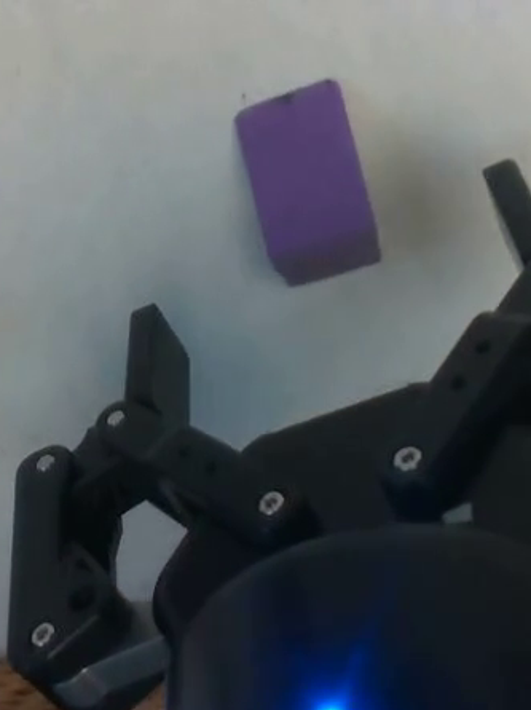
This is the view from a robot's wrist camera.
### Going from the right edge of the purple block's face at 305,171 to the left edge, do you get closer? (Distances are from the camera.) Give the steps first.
Normal (right, down, forward): [-0.21, 0.01, -0.98]
Result: No

